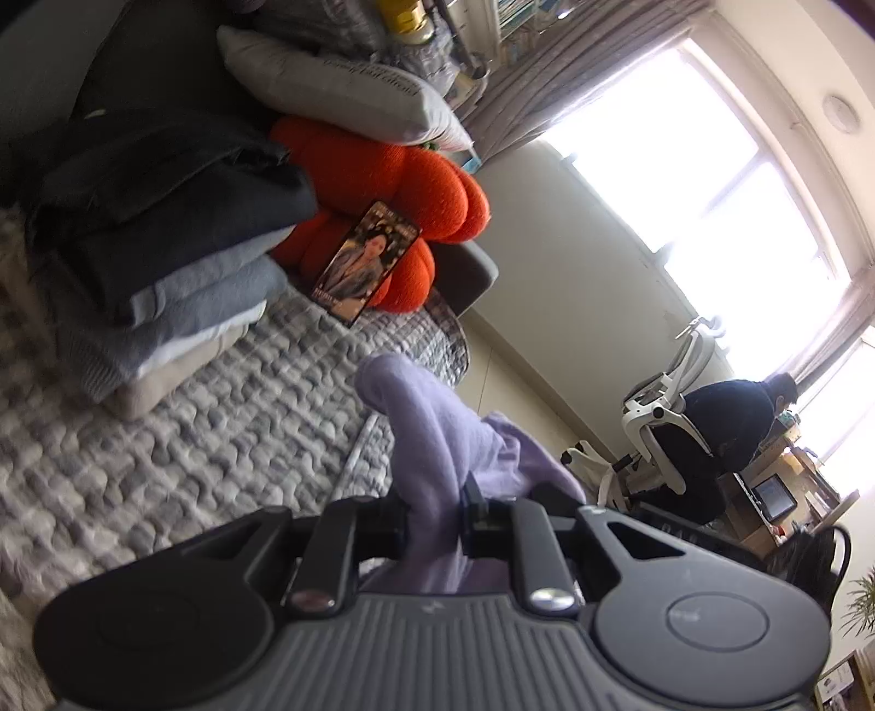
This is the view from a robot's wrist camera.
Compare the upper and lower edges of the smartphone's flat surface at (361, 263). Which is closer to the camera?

upper

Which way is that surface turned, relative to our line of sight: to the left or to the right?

right

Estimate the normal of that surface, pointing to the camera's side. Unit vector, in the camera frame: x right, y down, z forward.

[0.32, 0.43, -0.84]

